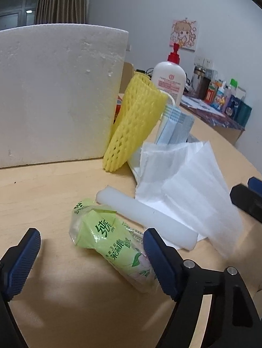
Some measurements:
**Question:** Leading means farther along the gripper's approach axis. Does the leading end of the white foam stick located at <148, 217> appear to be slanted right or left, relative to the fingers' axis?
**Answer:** left

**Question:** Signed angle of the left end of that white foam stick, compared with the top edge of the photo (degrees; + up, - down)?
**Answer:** 29

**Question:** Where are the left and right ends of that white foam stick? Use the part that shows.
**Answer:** <99, 190> and <196, 243>

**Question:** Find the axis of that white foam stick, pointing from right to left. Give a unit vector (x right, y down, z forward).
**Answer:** x=-0.89, y=-0.43, z=0.16

